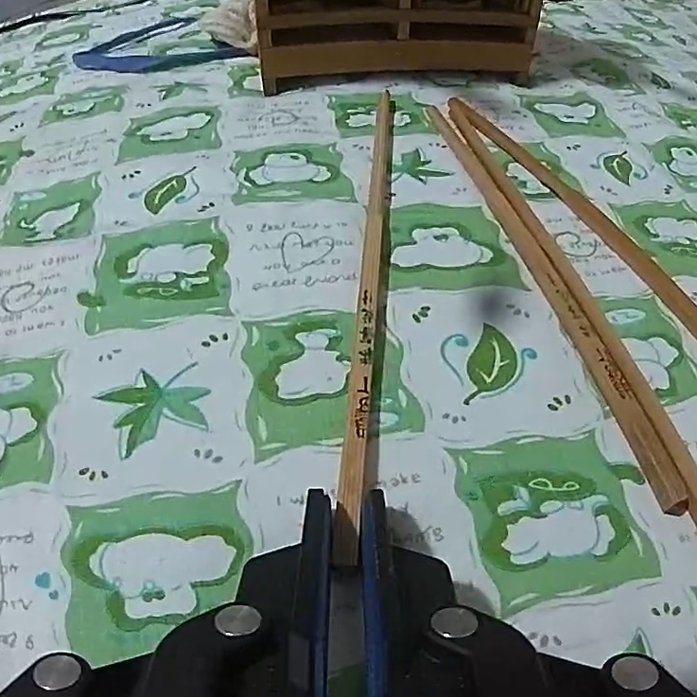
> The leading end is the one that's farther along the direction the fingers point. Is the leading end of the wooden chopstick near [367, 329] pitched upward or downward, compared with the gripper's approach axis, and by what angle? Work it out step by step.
Ends: upper [387, 91]; lower [344, 567]
Axis, lower to upper (right, down, forward): (0.09, -0.77, 0.64)
Fingers: (-0.02, -0.24, 0.97)
Result: 36° upward
